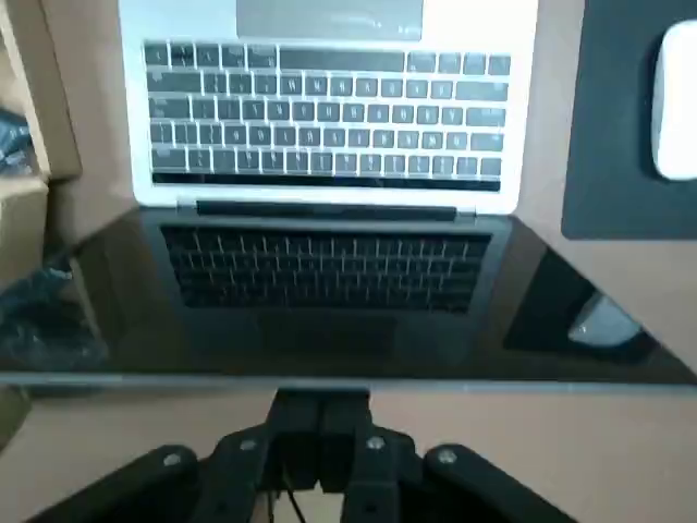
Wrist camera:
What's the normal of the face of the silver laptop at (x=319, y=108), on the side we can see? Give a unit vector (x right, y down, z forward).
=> (0.01, 0.19, -0.98)
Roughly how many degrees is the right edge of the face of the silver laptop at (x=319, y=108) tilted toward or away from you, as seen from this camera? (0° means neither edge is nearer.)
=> toward me by 3°
